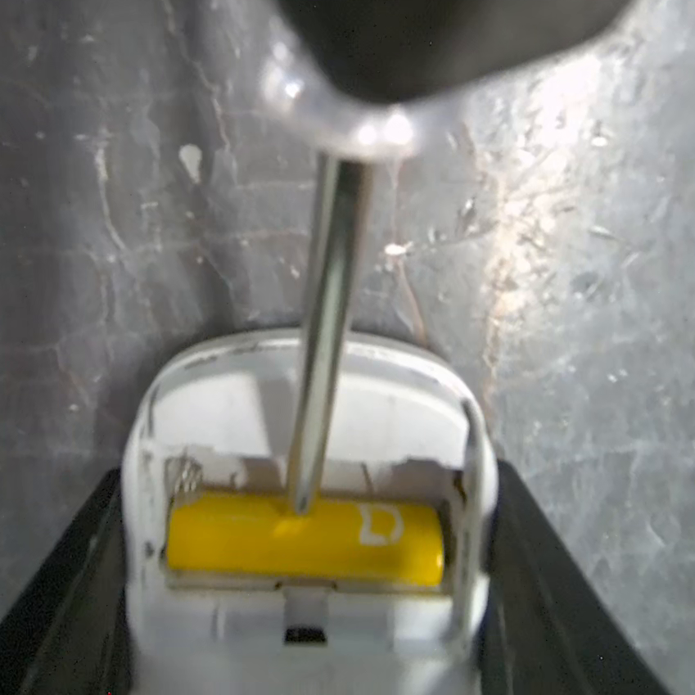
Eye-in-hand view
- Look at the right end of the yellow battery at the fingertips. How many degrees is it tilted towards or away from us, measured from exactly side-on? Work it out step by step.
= Ends: right (443,550); left (167,530)
Axis, left to right (right, down, forward): (0.99, 0.06, 0.14)
Result: 5° away
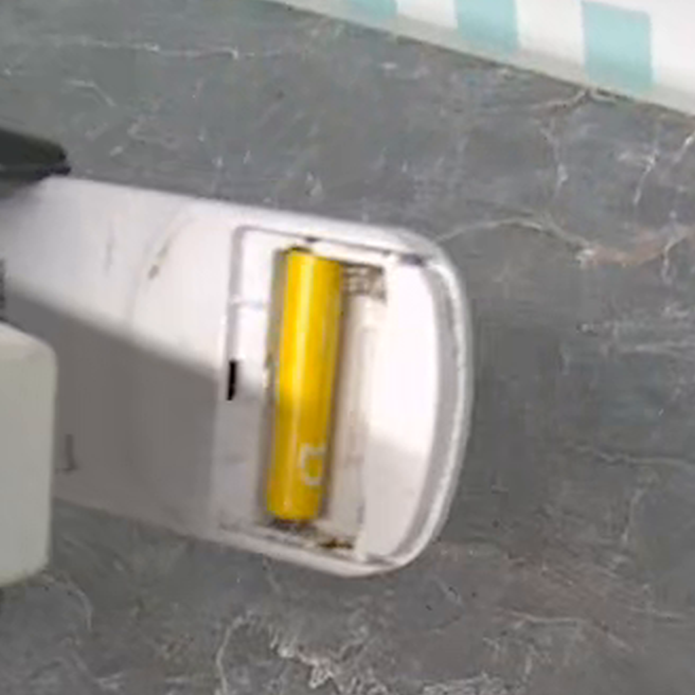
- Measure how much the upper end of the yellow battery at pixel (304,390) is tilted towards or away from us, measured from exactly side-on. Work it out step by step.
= Ends: upper (316,249); lower (293,525)
Axis, lower to upper (right, down, forward): (0.12, -0.99, -0.07)
Result: 6° towards
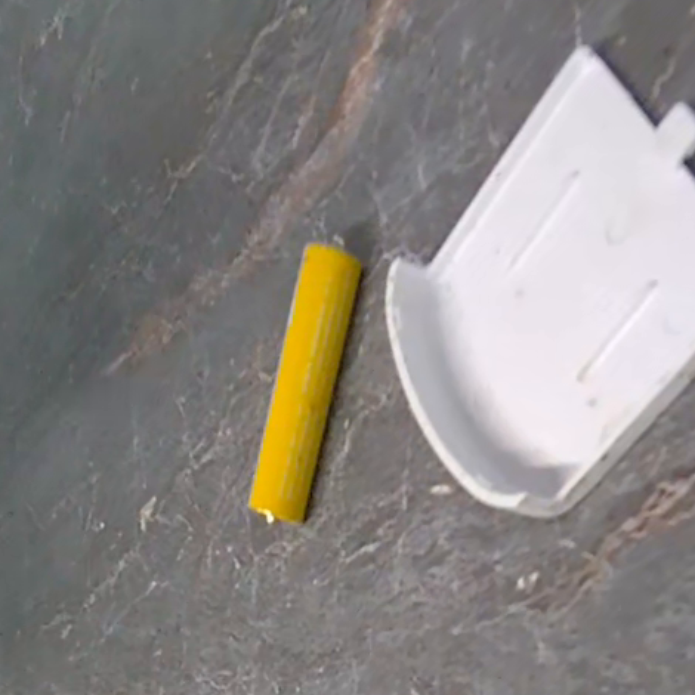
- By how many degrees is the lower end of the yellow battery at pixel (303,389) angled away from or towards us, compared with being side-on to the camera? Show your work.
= Ends: lower (273,521); upper (336,246)
Axis, upper to lower (right, down, forward): (-0.26, 0.95, -0.15)
Result: 6° towards
